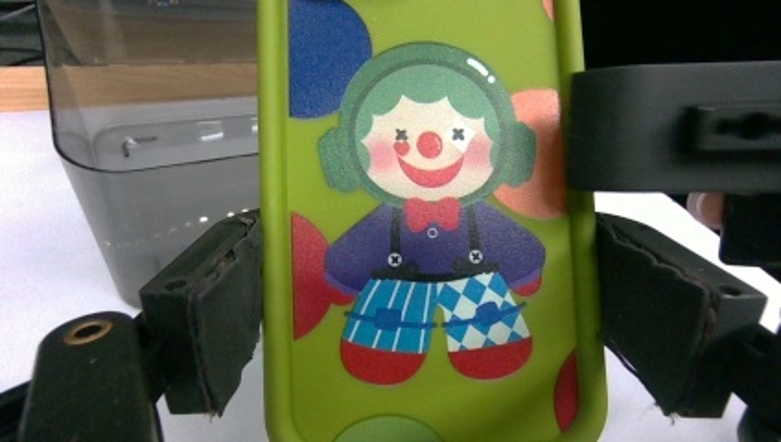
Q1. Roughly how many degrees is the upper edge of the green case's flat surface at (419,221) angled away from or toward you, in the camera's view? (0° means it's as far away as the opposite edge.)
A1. Away by 4°

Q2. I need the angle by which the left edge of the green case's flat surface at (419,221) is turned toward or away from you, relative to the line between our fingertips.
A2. Toward by 2°

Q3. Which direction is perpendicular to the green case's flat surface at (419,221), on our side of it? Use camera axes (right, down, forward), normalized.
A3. (0.04, -0.07, -1.00)

